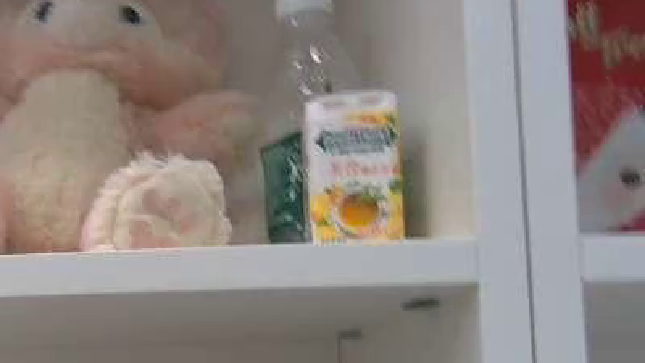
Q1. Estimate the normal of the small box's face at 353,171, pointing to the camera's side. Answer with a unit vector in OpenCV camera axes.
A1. x=0.07, y=-0.32, z=-0.94

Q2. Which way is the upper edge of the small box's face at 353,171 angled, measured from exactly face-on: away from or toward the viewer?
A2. Away.

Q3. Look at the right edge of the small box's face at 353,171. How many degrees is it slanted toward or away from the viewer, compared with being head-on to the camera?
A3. 7° away.

